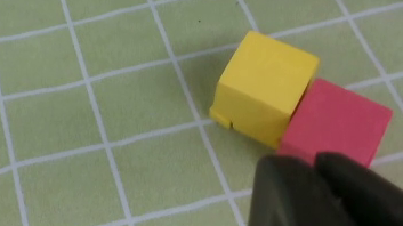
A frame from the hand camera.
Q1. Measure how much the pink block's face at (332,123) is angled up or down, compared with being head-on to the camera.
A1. 28 degrees up

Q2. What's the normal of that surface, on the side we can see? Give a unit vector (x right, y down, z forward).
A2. (0.07, -0.47, -0.88)

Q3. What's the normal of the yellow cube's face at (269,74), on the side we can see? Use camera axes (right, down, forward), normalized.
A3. (0.05, -0.48, -0.88)

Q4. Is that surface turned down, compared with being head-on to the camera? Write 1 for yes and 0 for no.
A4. 0

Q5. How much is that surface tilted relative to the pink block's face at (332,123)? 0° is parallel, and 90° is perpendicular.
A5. 1 degree

